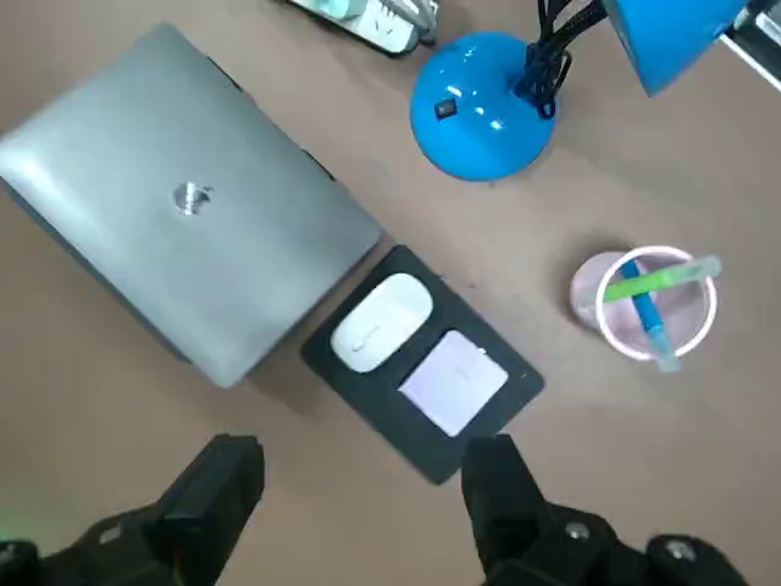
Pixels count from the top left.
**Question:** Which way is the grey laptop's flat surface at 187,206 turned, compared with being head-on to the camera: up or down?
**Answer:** up

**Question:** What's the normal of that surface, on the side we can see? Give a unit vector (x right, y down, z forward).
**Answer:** (0.12, -0.15, -0.98)

